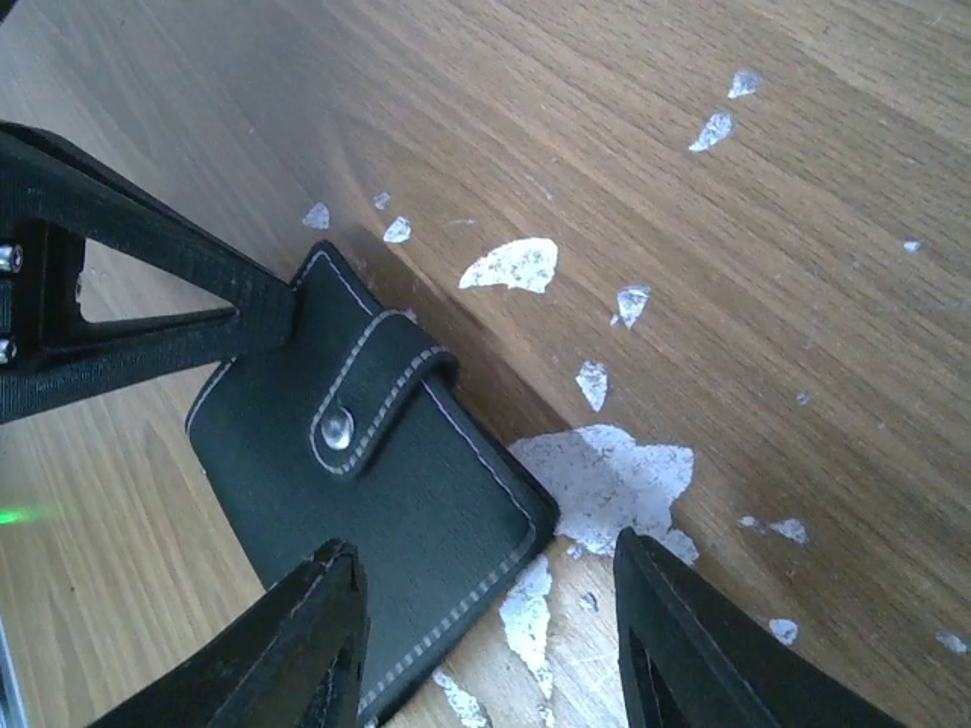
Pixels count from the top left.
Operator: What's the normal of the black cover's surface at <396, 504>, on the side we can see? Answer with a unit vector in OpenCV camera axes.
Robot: [-0.52, -0.22, -0.83]
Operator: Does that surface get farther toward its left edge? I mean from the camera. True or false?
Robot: True
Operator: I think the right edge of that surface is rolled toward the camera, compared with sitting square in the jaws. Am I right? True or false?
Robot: True
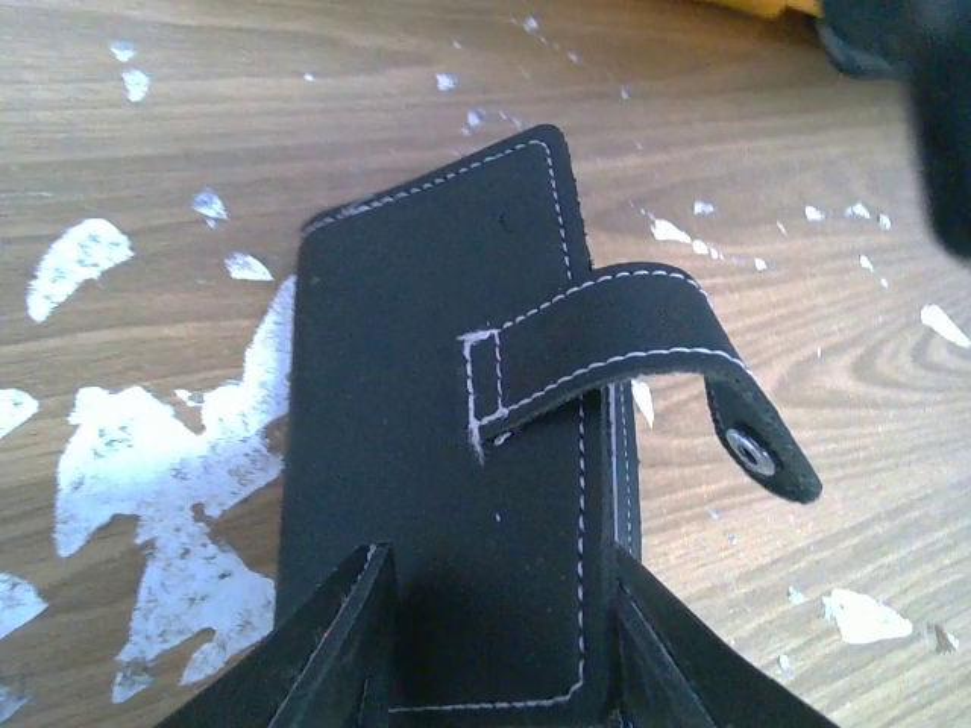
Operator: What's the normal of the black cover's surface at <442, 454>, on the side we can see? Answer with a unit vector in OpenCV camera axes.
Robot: [-0.51, -0.33, -0.80]
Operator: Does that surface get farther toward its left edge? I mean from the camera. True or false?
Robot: True
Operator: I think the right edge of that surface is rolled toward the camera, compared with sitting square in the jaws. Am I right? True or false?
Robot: True
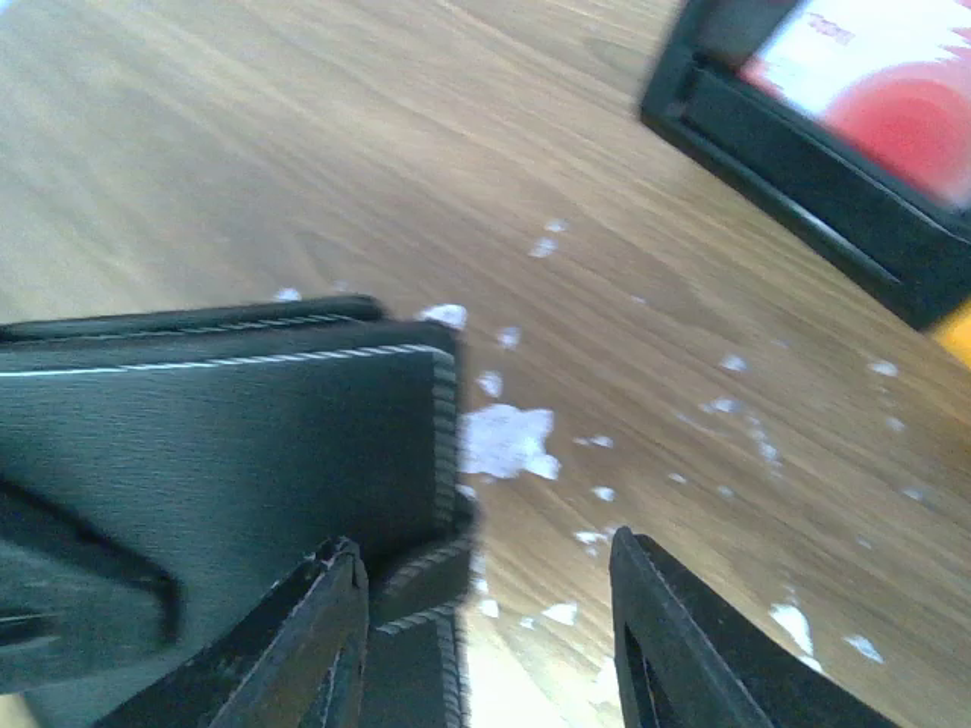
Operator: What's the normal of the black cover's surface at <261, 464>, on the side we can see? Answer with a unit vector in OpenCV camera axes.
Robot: [0.02, 0.38, -0.93]
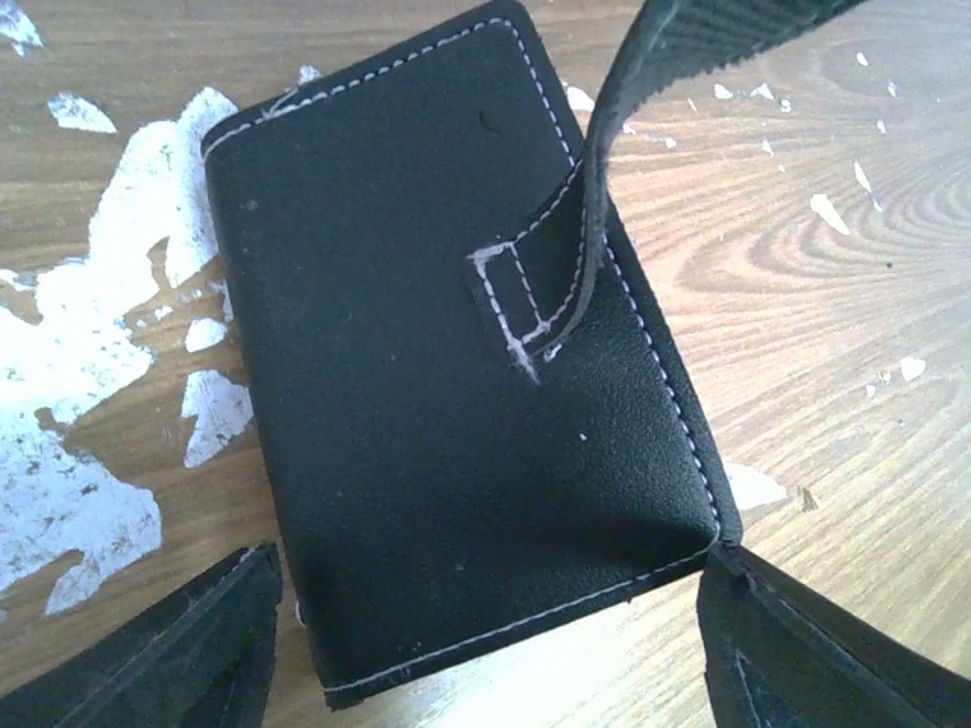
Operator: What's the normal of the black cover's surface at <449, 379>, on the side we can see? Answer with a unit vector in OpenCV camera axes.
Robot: [-0.10, -0.11, -0.99]
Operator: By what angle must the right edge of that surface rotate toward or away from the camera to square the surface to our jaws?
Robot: Turn it 5 degrees away from the camera
